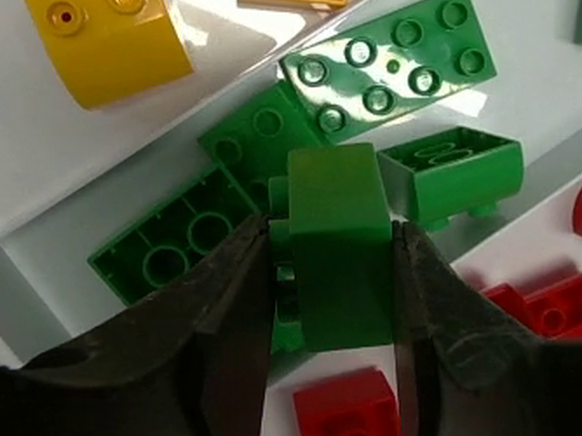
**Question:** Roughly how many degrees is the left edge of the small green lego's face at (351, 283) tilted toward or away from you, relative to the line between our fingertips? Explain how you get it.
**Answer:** Normal (right, down, forward): [0.01, 0.47, -0.88]
Line between the fingertips: [0.99, 0.01, -0.11]
Result: Toward me by 6 degrees

